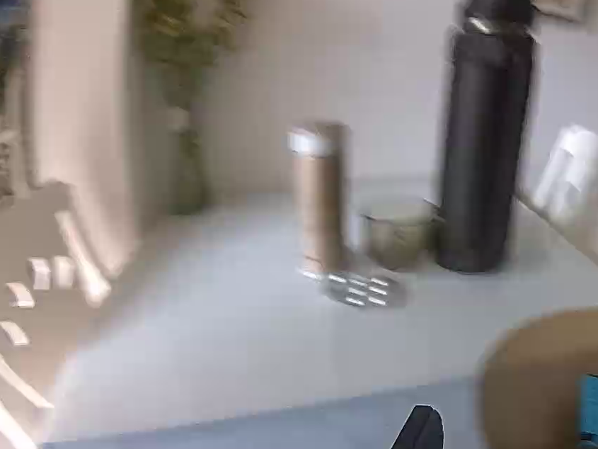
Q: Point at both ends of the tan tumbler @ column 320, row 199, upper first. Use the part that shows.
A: column 317, row 122 and column 327, row 275
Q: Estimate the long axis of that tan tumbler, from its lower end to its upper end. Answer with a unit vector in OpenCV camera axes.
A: x=-0.13, y=-0.93, z=-0.35
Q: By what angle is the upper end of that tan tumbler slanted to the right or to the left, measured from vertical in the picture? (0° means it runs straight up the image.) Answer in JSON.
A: {"direction": "left", "degrees": 4}
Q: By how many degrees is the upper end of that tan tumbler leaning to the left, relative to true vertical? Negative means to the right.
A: 2
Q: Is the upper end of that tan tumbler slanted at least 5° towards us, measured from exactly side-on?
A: yes
